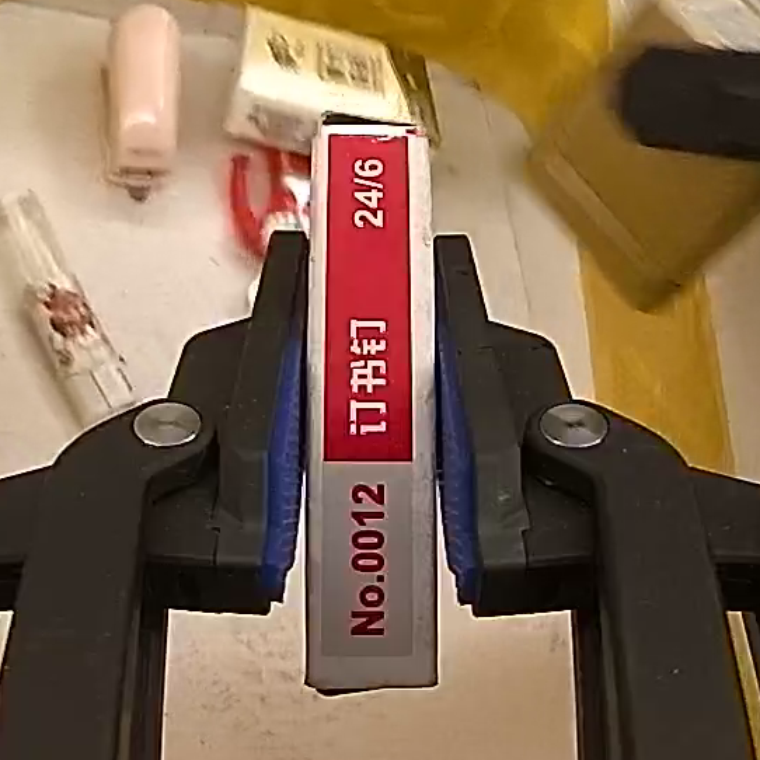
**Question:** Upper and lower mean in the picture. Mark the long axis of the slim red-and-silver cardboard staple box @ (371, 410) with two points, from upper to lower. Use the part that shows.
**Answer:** (366, 124) and (376, 691)

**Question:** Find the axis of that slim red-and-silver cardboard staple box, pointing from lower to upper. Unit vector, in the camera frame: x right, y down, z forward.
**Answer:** (-0.02, -1.00, 0.05)

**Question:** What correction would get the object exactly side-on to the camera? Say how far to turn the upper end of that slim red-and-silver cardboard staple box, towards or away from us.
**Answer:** Turn it towards us by 1 degree.

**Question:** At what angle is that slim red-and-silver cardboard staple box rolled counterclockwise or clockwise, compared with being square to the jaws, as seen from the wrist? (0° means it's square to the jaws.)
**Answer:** Counterclockwise by 1 degree.

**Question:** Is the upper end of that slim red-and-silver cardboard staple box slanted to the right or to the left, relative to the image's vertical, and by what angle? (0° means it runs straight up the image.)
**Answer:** To the left by 1 degree.

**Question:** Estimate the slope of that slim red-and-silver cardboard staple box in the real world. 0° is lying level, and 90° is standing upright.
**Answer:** 19 degrees.

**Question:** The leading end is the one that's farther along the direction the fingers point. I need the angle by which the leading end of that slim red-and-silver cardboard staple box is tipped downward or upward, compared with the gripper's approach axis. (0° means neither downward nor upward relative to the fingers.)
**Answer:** Upward by 49 degrees.

